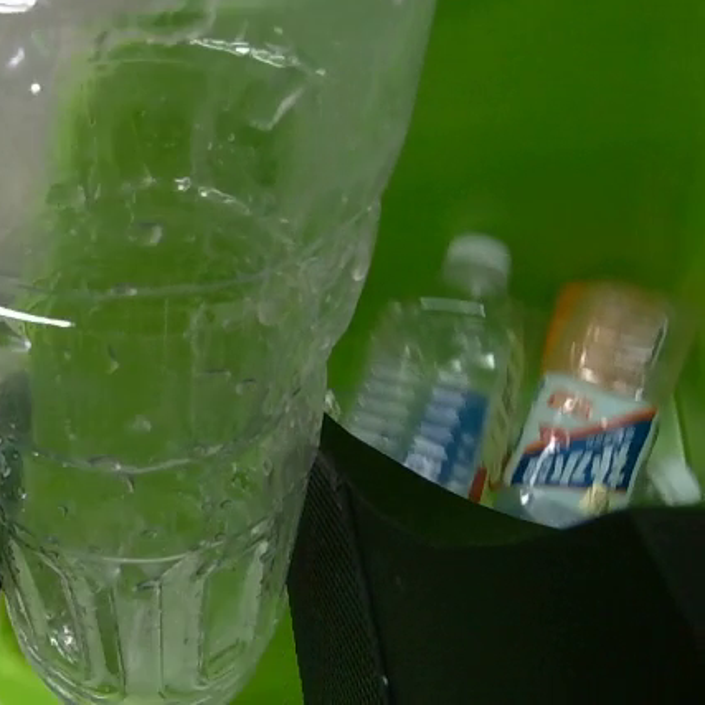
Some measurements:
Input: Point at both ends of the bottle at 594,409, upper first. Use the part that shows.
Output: 632,286 and 557,531
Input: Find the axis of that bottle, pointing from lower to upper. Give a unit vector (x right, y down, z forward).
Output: (0.37, -0.87, 0.33)
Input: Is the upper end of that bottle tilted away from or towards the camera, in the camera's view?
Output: Away from the camera
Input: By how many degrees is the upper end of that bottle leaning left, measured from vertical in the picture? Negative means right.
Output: -17
